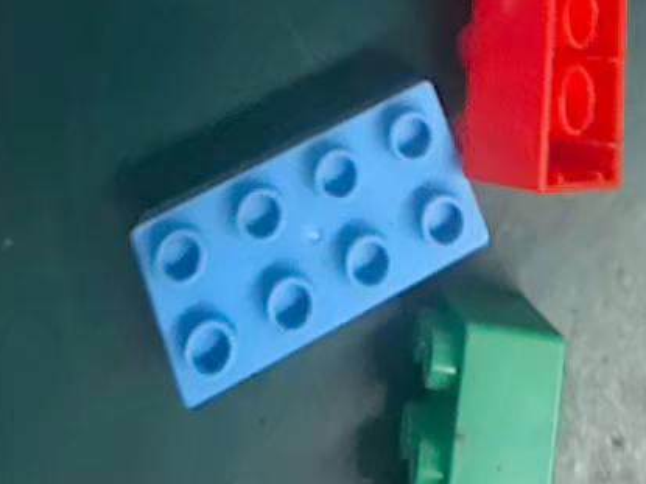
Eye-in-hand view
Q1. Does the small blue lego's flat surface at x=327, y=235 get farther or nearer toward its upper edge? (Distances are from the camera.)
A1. Nearer

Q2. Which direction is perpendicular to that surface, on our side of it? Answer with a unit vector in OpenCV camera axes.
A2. (0.07, 0.16, -0.98)

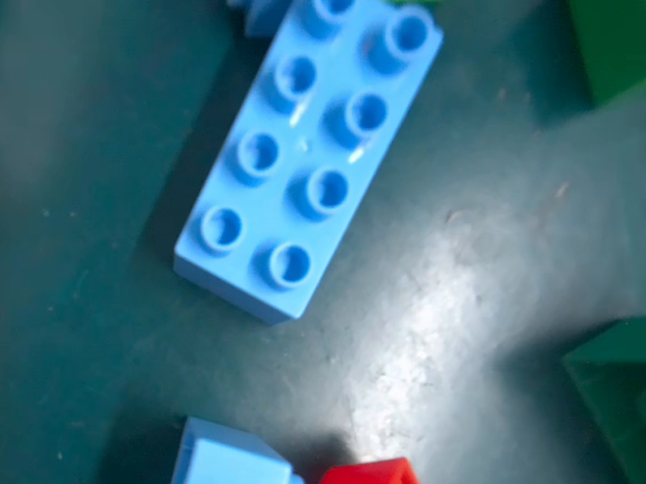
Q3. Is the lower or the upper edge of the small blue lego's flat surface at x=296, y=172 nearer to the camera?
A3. The lower edge

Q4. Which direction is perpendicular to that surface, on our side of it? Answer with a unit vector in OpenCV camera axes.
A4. (0.31, -0.26, -0.92)

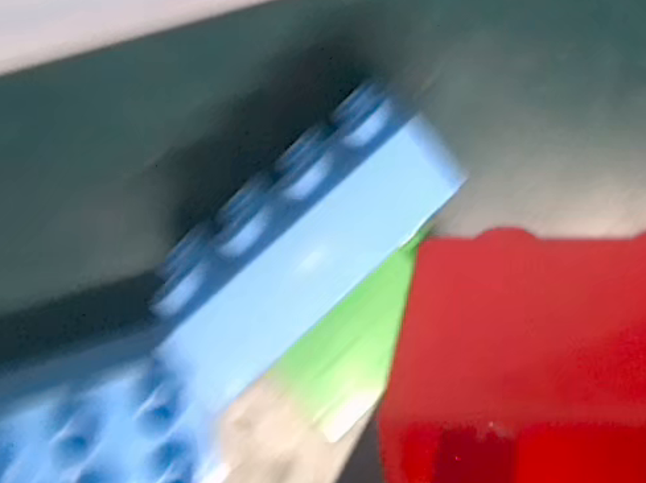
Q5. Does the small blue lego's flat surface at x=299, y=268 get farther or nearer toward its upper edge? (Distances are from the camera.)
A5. Nearer

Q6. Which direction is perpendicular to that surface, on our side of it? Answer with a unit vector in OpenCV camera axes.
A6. (0.13, 0.43, -0.89)

